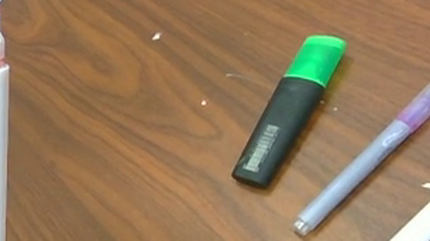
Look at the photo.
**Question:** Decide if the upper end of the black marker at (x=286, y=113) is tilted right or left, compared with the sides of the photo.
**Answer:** Right.

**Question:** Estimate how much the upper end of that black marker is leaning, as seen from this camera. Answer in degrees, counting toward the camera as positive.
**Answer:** -22

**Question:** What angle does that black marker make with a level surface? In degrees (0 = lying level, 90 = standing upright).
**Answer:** 3°.

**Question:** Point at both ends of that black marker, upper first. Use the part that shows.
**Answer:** (x=333, y=36) and (x=244, y=183)

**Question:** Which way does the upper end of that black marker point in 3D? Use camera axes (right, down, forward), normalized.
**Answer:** x=0.46, y=-0.83, z=0.31

